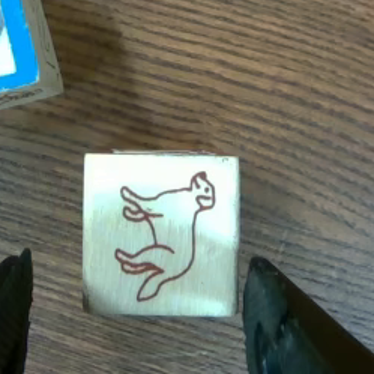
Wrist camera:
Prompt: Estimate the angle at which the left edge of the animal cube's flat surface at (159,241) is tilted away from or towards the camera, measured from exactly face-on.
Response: Towards the camera by 3°

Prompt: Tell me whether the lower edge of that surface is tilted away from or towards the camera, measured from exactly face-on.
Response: Away from the camera

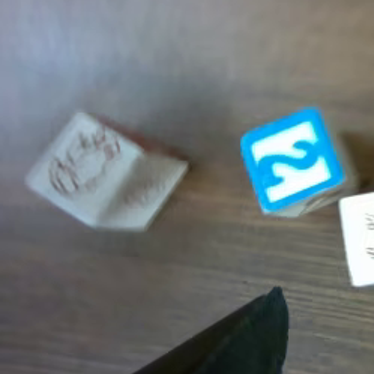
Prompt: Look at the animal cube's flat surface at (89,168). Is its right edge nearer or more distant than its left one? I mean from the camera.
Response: Nearer

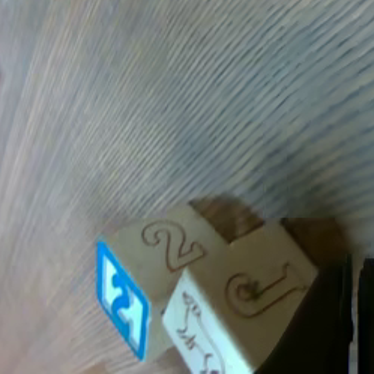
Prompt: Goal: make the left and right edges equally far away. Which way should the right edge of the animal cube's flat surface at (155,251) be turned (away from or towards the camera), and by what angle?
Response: Turn it towards the camera by 4°

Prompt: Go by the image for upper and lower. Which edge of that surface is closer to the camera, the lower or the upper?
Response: The lower edge

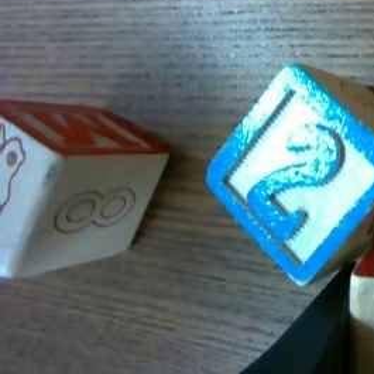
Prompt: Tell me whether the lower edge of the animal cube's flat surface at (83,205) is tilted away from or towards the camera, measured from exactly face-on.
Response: Away from the camera

